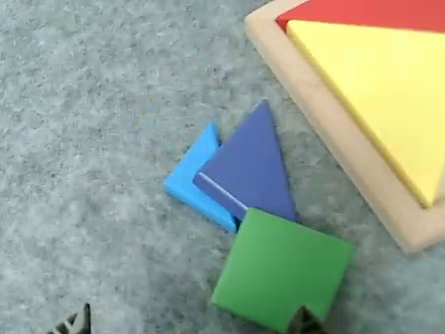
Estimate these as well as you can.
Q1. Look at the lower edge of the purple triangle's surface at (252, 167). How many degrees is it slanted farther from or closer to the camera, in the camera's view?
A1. 31° closer

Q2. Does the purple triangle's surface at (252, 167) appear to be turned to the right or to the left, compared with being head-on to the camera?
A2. right

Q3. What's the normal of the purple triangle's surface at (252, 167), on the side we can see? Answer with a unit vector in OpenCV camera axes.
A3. x=0.16, y=-0.51, z=-0.84

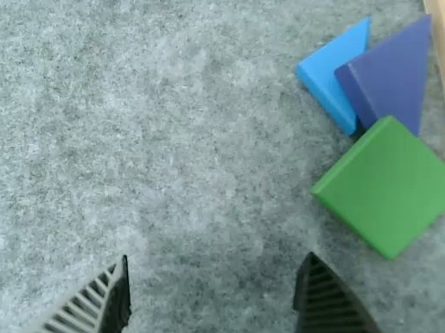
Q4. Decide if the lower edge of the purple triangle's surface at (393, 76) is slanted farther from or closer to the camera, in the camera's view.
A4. closer

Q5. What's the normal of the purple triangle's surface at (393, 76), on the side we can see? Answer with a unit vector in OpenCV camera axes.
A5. x=0.29, y=-0.23, z=-0.93

